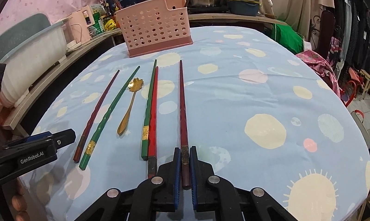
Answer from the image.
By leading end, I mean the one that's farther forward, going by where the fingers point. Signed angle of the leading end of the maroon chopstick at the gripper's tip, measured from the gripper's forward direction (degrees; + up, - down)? 28
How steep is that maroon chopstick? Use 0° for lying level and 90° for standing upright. 3 deg
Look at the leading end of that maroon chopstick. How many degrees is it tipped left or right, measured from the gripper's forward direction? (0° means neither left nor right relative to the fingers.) left by 3 deg
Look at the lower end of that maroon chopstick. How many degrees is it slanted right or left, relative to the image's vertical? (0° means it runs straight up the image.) right by 3 deg
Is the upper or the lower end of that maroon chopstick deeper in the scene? upper
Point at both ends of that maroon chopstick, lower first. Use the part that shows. (186, 189) and (180, 60)
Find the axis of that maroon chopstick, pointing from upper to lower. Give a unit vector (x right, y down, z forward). [0.04, 0.64, -0.76]
